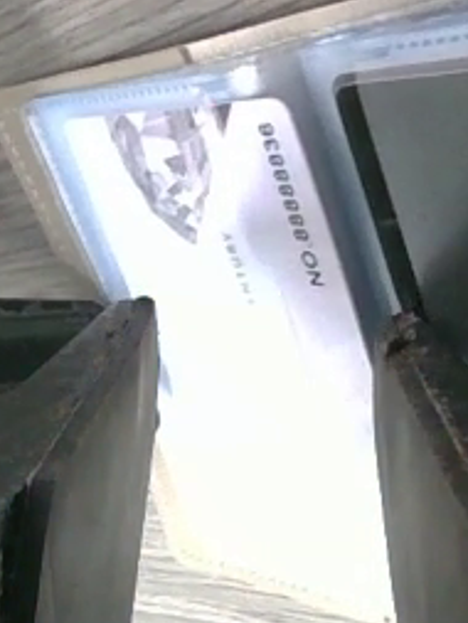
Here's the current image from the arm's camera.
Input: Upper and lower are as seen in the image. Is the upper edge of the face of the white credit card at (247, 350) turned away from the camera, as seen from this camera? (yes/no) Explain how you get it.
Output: Normal (right, down, forward): [-0.63, 0.49, -0.61]
Result: No
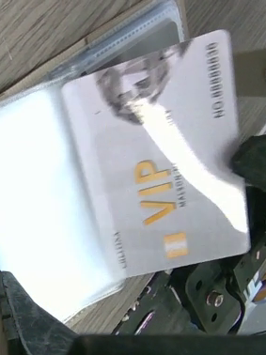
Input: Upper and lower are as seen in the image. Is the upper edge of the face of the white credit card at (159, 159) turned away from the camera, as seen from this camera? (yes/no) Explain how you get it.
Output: Normal (right, down, forward): [0.16, 0.34, -0.93]
Result: No
